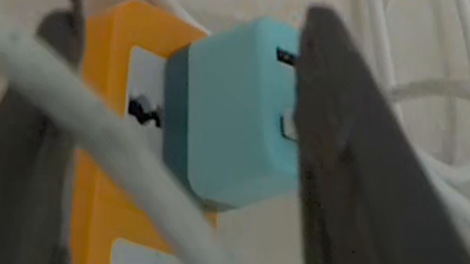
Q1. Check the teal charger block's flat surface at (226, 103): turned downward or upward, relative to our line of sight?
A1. Upward.

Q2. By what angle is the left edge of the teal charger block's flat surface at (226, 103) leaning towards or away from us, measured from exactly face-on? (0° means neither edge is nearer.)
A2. 44 degrees away from us.

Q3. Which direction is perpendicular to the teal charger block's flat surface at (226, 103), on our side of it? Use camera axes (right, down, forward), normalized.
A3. [-0.68, -0.15, -0.72]

